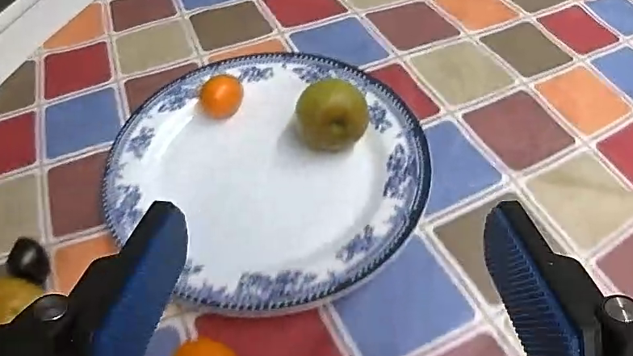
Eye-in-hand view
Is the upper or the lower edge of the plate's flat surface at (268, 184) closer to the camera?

lower

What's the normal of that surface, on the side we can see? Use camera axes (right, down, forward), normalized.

(-0.04, -0.60, -0.80)

